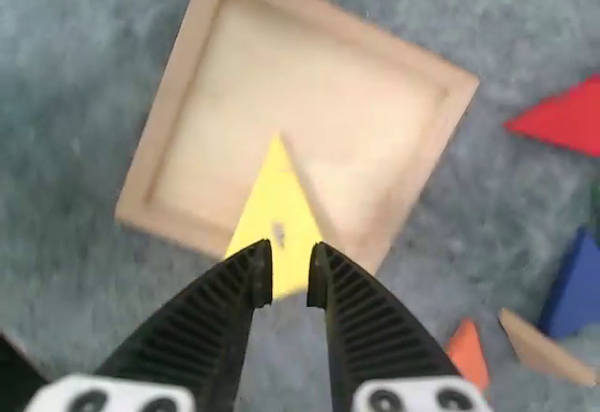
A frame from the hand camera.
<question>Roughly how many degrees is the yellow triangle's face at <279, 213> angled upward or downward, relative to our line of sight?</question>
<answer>15 degrees downward</answer>
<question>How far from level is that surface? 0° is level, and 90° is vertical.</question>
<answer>4 degrees</answer>
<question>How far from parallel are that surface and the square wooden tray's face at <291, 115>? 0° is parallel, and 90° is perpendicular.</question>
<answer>5 degrees</answer>
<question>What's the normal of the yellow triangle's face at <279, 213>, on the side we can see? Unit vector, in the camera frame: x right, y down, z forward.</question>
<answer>[0.01, 0.24, -0.97]</answer>
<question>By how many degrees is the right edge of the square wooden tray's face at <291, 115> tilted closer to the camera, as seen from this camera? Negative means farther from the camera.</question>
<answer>-2</answer>
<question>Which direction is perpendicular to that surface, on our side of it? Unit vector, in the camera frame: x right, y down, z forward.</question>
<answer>[0.05, 0.32, -0.95]</answer>
